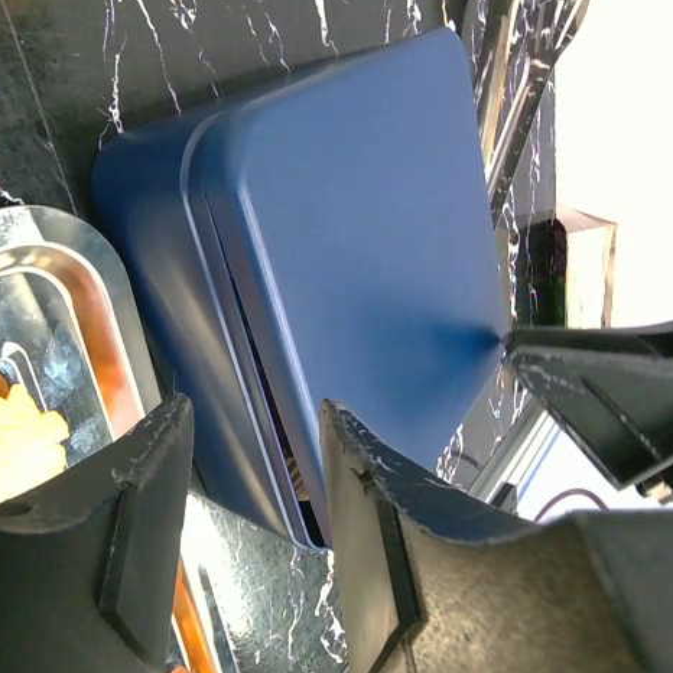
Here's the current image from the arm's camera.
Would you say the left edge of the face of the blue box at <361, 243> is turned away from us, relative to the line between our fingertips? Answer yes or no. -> No.
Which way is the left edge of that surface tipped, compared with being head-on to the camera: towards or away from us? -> Towards us.
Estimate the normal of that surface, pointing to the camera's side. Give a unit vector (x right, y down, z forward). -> [0.80, 0.08, -0.60]
